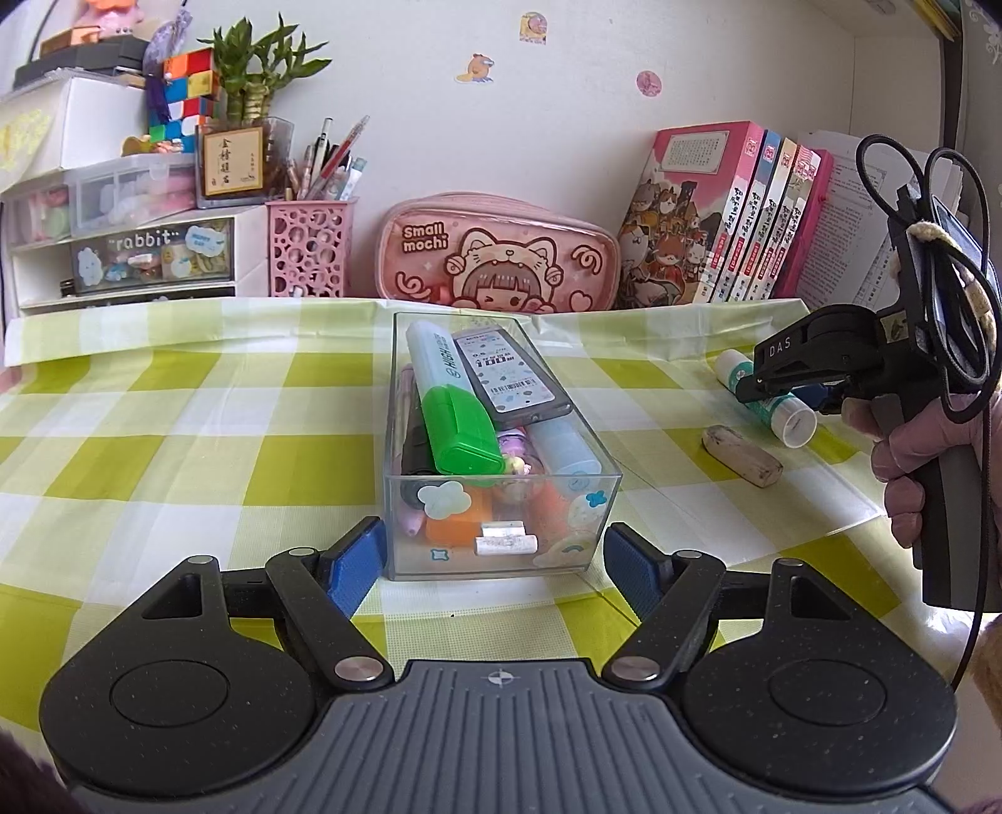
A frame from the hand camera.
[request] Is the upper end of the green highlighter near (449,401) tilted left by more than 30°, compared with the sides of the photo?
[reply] No
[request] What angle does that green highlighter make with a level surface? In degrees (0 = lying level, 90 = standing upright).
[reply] 1°
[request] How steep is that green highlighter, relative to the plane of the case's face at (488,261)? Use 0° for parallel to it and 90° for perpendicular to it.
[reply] 86°
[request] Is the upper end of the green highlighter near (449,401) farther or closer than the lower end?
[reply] Farther
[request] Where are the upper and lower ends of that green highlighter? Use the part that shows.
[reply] (422,318) and (476,483)
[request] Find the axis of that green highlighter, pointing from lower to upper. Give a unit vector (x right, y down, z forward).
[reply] (-0.25, -0.49, 0.83)
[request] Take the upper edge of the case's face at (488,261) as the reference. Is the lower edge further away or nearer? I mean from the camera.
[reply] Further away
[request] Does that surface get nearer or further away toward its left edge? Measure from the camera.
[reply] Nearer
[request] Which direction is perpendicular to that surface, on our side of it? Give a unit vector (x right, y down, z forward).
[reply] (0.21, 0.46, -0.86)
